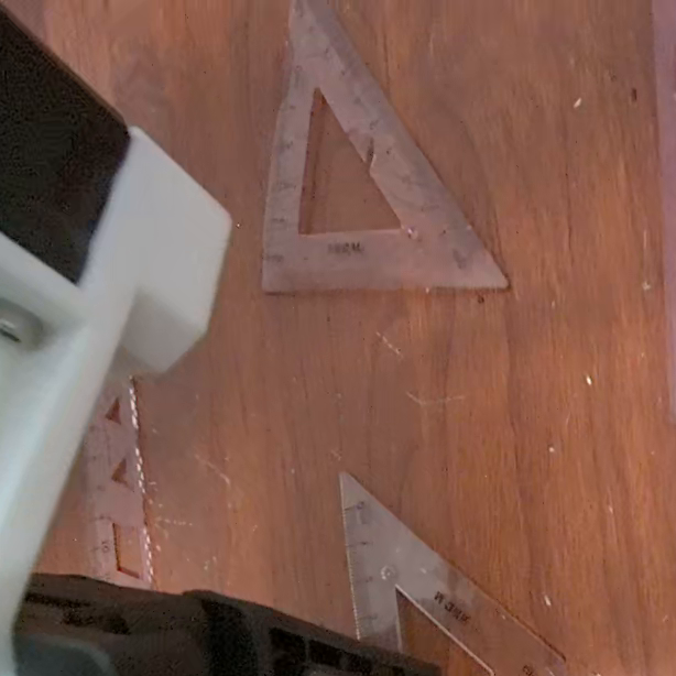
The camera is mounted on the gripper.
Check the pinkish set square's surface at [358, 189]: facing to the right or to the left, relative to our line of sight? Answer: left
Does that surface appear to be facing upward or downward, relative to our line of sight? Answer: up
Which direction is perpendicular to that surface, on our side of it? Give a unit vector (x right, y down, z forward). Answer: x=-0.65, y=-0.27, z=-0.70
